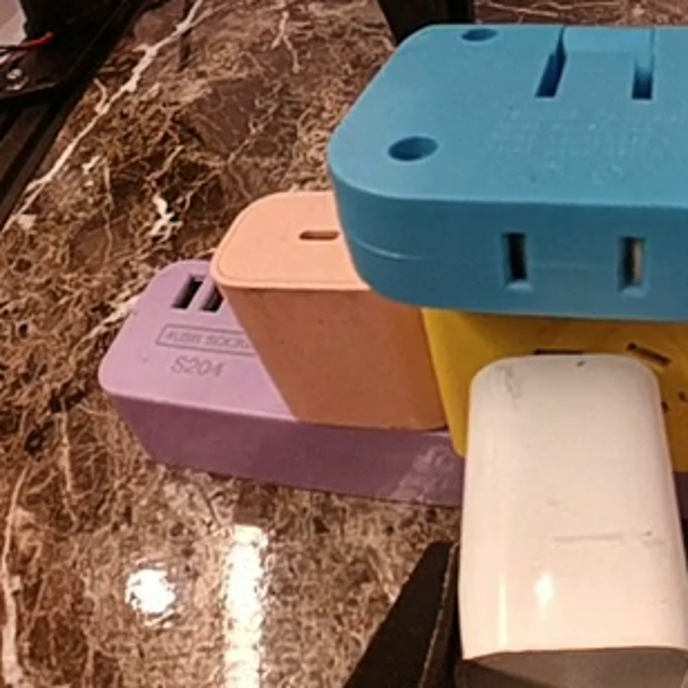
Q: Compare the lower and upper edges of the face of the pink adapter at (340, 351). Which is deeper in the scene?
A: Lower.
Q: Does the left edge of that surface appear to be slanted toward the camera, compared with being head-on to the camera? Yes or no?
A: No.
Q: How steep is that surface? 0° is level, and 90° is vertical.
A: 89°.
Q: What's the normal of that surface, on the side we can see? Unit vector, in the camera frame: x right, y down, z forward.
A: (-0.26, 0.74, -0.62)
